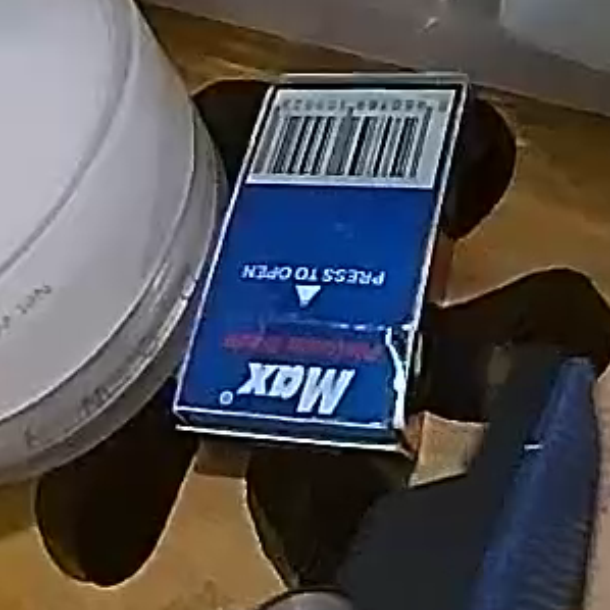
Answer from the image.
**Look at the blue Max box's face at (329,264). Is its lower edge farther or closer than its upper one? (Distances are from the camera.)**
Closer

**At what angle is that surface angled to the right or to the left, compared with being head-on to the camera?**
Left by 20 degrees

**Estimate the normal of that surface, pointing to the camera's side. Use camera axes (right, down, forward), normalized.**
[-0.31, -0.51, -0.80]

